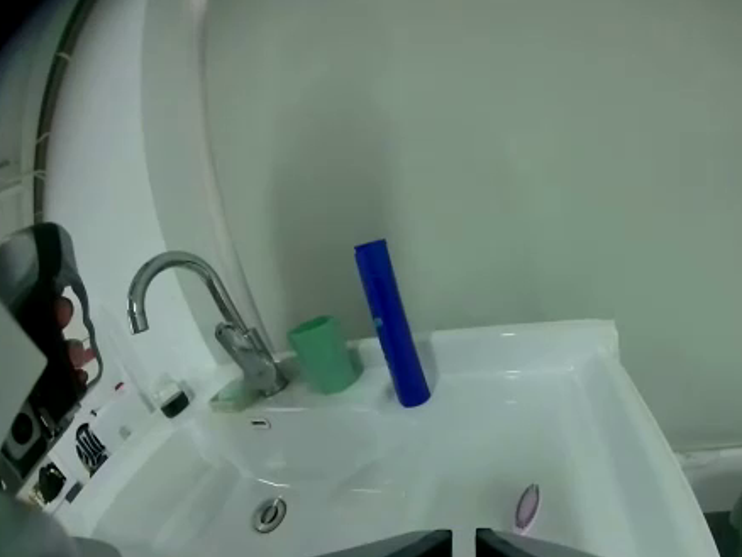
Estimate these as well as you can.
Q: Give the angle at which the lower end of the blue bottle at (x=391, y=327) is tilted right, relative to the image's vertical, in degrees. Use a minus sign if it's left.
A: 17
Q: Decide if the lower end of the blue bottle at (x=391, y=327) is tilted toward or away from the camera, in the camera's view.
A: Away from the camera
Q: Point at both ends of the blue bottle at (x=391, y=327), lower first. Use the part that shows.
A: (x=417, y=405) and (x=366, y=242)
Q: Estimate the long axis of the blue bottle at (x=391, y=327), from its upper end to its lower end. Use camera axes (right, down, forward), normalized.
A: (0.29, 0.95, 0.09)
